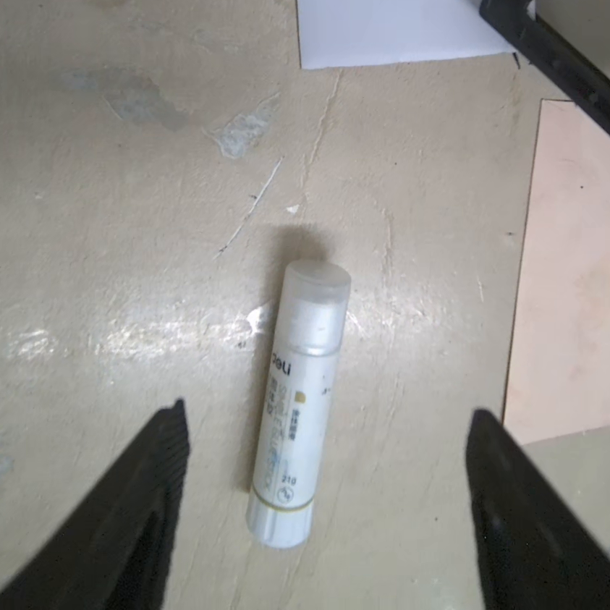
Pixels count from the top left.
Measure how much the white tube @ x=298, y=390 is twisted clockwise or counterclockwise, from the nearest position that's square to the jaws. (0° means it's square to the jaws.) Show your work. Ends: upper x=321, y=262; lower x=271, y=546
Axis, lower to upper (right, down, forward): [0.17, -0.93, -0.33]
Fingers: [0.02, -0.67, 0.74]
Result: 11 degrees clockwise
